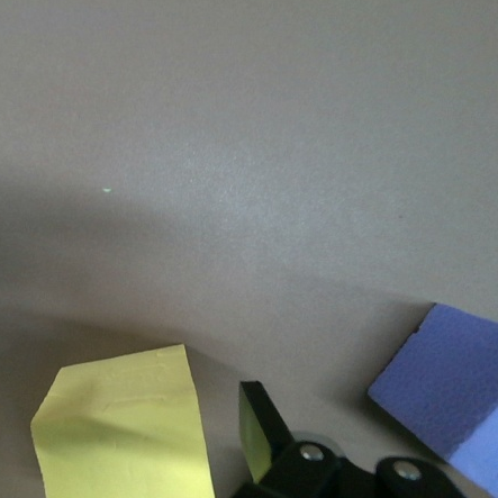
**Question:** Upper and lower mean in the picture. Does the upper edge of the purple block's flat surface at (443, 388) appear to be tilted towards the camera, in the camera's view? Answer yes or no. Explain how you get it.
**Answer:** Normal (right, down, forward): x=-0.74, y=-0.59, z=-0.33
Result: No.

